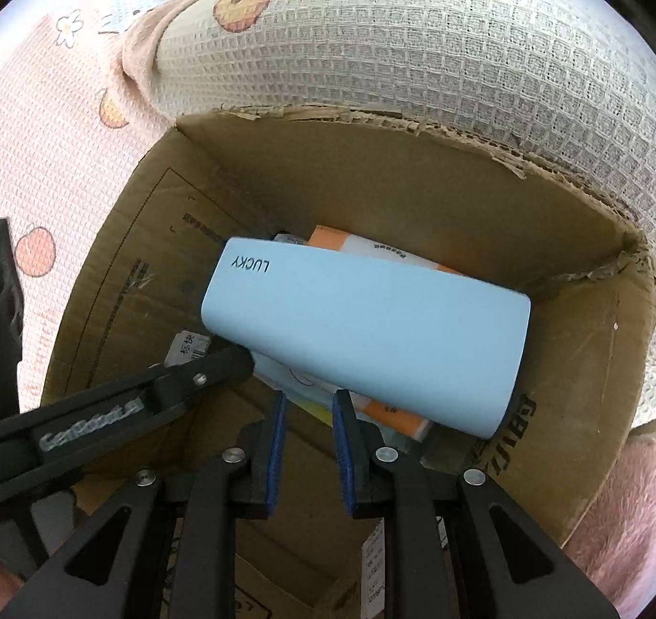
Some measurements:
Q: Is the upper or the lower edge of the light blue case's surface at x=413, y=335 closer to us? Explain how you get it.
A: Normal (right, down, forward): x=-0.39, y=-0.22, z=-0.89
Result: the lower edge
